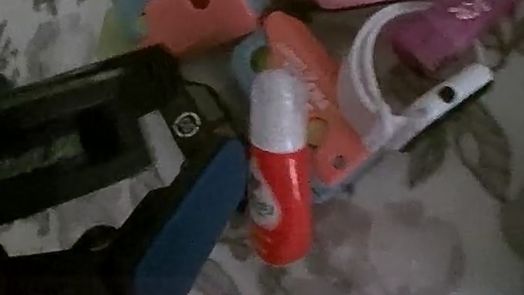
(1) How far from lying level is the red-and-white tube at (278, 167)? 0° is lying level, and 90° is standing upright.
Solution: 29 degrees
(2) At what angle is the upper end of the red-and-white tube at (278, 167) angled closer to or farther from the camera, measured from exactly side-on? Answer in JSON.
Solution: {"direction": "closer", "degrees": 29}
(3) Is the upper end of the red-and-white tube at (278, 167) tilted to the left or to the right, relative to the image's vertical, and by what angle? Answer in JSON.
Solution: {"direction": "none", "degrees": 0}
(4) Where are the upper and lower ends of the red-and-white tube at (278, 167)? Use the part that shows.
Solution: (281, 68) and (280, 265)
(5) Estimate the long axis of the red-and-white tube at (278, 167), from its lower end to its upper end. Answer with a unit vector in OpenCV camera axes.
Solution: [0.02, -0.91, -0.42]
